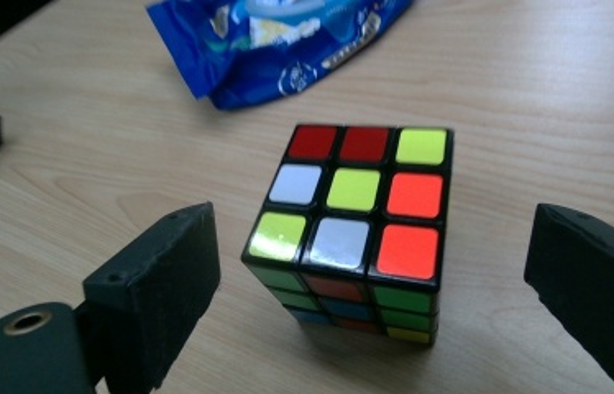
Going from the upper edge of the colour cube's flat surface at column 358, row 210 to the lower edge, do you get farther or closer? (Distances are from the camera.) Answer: closer
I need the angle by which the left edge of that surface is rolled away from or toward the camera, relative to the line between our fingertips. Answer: 12° away
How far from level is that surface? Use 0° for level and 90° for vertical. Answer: 1°
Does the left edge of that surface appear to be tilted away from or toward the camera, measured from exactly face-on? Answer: away
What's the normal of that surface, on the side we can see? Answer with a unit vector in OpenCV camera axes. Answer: [-0.27, -0.56, -0.78]
